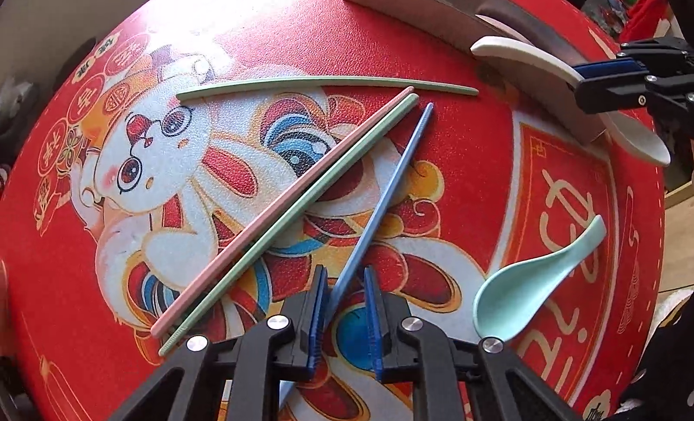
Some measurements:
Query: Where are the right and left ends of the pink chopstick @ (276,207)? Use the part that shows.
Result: (413,87) and (152,336)
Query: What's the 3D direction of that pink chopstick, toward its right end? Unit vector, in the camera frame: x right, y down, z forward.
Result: x=0.69, y=-0.69, z=0.23
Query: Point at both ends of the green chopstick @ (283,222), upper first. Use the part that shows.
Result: (417,95) and (159,355)
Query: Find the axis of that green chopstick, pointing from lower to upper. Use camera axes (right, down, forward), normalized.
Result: x=0.68, y=-0.70, z=0.21
